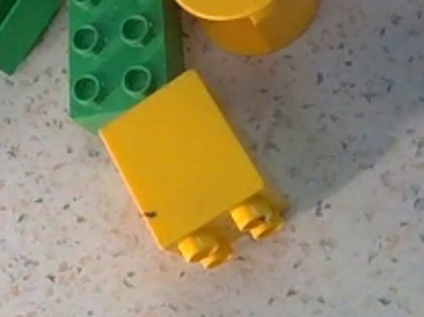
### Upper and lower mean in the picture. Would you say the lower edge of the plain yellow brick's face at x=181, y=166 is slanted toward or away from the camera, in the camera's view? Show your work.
Normal (right, down, forward): [-0.26, -0.22, -0.94]
Result: Toward

